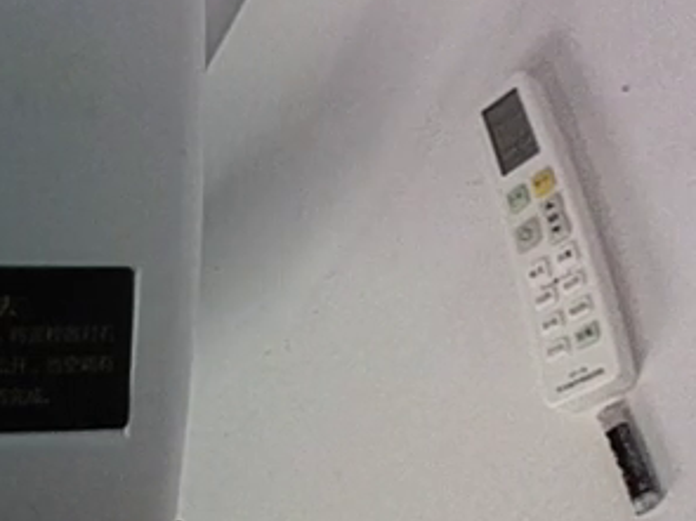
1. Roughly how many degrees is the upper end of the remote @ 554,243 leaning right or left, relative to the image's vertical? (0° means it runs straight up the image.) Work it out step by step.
Ends: upper 501,81; lower 592,409
Result: 16° left
